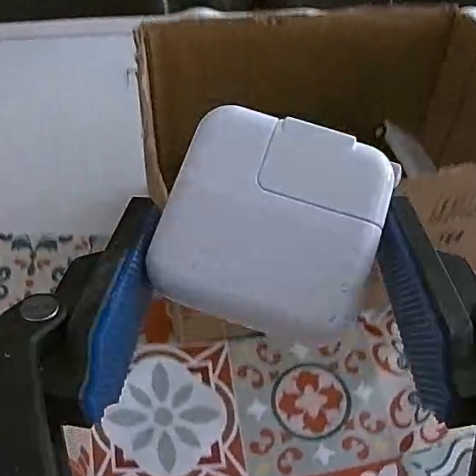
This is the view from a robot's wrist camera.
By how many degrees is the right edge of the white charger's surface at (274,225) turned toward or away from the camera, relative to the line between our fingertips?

away by 1 deg

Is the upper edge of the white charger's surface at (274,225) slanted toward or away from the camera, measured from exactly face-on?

away

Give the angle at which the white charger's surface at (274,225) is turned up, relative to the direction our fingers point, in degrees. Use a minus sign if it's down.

41

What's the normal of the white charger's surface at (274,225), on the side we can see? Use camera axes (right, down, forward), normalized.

x=-0.03, y=-0.14, z=-0.99

